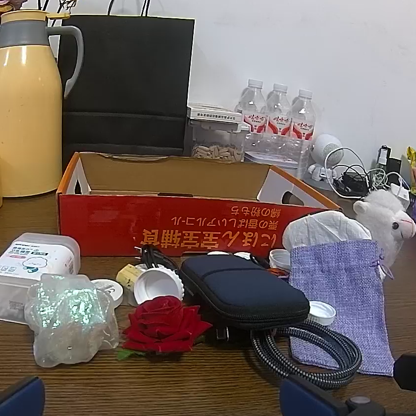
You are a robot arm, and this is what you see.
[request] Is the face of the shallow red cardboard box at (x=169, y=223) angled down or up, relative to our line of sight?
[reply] down
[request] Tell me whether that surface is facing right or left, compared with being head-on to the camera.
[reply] right
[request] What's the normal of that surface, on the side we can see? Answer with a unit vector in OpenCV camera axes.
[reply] x=0.24, y=0.38, z=-0.90
